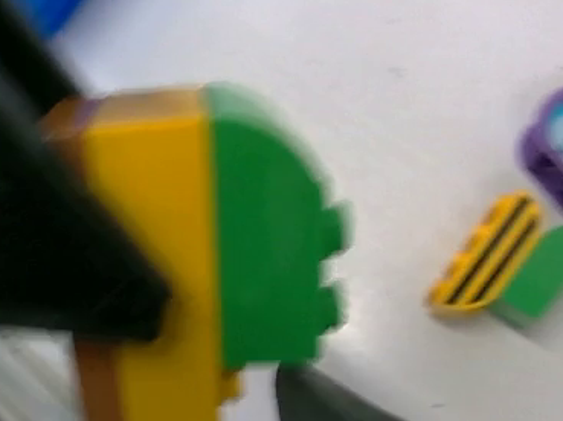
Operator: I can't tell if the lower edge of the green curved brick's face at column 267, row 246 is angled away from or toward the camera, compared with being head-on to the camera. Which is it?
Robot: Away from the camera
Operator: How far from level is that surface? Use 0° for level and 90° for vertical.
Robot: 40°
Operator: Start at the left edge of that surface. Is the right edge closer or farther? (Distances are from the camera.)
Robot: Farther
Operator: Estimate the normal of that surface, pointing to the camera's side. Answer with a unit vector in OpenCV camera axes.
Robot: x=0.31, y=0.25, z=-0.92
